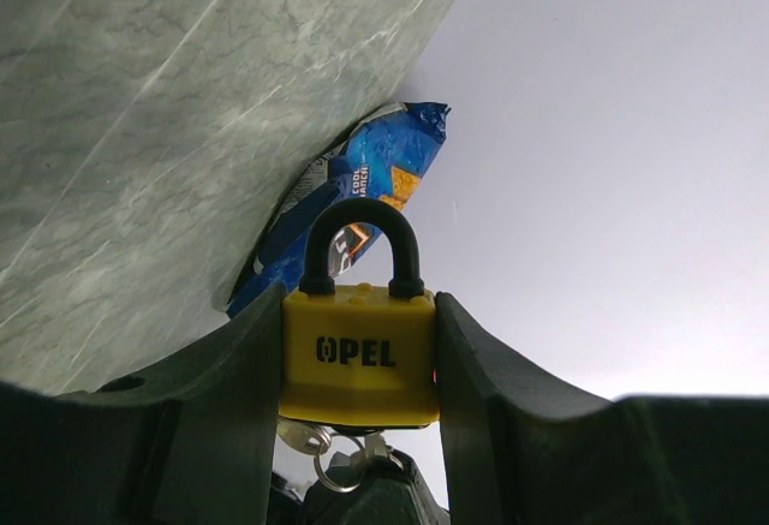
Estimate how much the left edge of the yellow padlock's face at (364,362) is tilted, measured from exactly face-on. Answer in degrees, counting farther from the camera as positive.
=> 3
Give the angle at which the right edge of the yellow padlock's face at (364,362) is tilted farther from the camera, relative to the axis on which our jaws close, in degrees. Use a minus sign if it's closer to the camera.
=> -1
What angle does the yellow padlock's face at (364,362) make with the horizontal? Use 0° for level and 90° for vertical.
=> 90 deg
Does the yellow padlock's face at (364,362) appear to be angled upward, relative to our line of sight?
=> No
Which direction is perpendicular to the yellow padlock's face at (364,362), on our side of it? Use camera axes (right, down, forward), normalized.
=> (-0.02, 0.07, -1.00)
